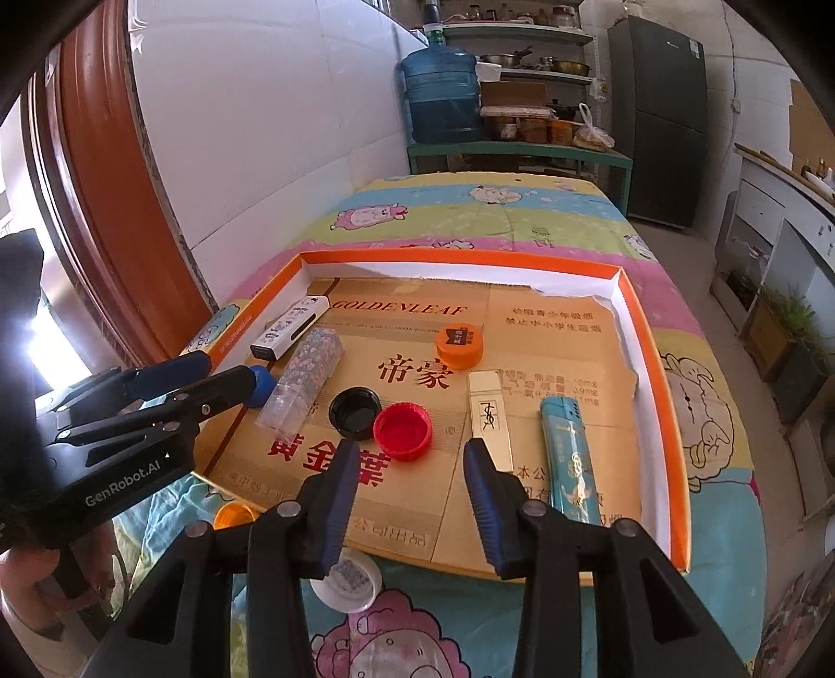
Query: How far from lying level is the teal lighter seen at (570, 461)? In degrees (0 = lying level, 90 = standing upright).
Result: 3°
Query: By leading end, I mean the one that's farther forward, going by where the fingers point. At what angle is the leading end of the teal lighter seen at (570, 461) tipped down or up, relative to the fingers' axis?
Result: up by 34°
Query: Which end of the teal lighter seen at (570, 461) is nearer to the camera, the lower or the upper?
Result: the lower end
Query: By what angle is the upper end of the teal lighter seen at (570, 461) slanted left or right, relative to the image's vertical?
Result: left by 9°
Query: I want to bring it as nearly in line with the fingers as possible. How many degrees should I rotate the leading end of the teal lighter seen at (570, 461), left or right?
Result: turn it left by 5°
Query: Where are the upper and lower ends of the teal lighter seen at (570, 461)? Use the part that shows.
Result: (557, 393) and (579, 530)
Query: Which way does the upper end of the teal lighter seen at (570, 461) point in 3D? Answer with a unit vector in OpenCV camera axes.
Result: x=0.07, y=-0.70, z=0.71
